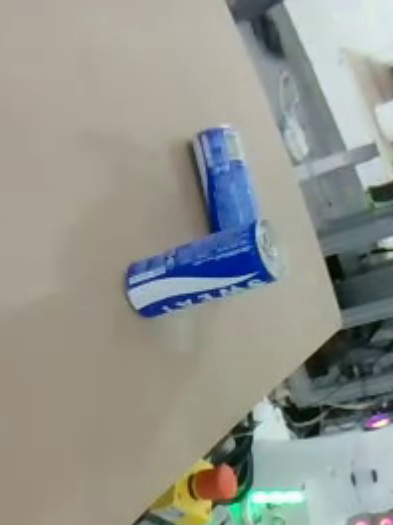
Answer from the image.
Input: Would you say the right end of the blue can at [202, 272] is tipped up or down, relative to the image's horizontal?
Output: up
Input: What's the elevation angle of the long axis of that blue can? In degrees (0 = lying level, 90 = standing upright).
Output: 89 degrees
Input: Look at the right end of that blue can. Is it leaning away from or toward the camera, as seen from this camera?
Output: toward
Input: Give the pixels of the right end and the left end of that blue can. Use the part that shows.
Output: [278, 250] and [127, 296]
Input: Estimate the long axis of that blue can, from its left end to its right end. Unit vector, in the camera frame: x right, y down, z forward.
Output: [0.84, -0.27, -0.47]
